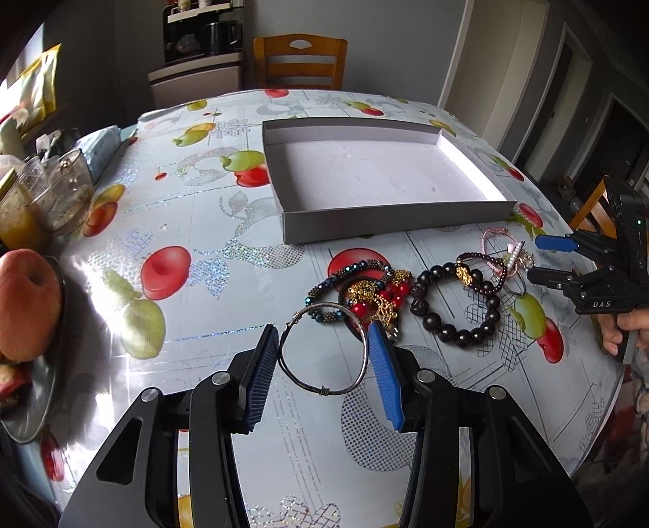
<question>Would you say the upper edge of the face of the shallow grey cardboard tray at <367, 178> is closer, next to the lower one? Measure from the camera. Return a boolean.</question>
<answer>false</answer>
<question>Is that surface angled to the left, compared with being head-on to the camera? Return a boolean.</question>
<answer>false</answer>
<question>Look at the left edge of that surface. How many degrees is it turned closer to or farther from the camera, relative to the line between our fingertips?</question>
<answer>closer to the camera by 5 degrees</answer>
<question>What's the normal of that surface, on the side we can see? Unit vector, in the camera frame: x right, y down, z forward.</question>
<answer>[0.09, -0.57, -0.81]</answer>
